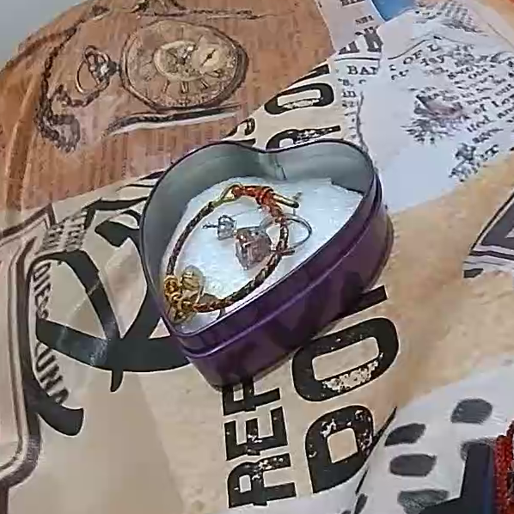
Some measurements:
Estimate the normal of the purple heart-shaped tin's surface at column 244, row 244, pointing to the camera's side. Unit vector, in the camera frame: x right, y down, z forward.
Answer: (-0.34, -0.70, -0.63)
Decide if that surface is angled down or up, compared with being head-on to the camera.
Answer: up
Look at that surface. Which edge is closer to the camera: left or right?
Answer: the right edge
